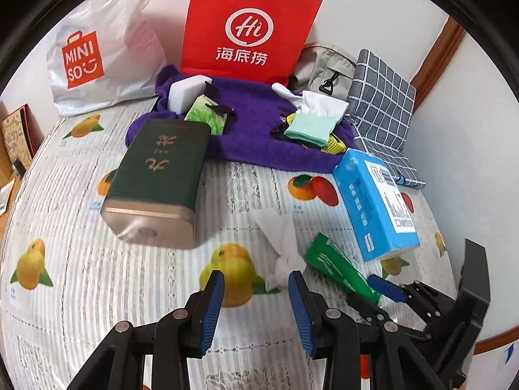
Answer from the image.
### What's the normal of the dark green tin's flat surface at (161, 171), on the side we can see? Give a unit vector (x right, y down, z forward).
[0.28, -0.57, -0.77]

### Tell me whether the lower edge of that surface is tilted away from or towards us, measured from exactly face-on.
towards

